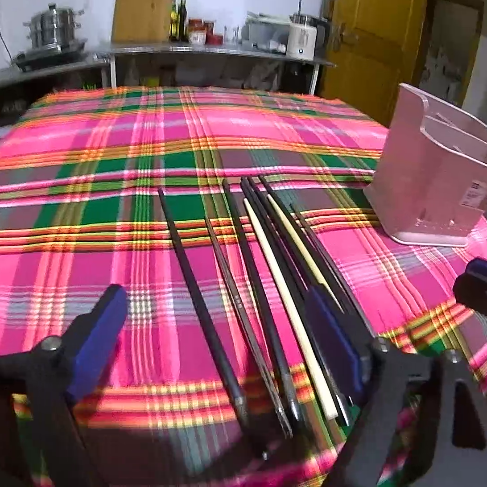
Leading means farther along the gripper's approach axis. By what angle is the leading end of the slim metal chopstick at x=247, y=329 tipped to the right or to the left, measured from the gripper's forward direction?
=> 17° left.
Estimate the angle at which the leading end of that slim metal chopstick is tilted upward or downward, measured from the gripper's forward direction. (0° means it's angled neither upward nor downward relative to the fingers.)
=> 27° up.
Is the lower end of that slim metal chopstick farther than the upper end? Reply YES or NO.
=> NO
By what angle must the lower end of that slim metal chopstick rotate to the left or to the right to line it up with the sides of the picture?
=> Turn it 21° left.
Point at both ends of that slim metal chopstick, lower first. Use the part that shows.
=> x=290, y=437 and x=205, y=217
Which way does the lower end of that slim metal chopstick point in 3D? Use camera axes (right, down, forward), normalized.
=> (0.34, 0.73, -0.60)
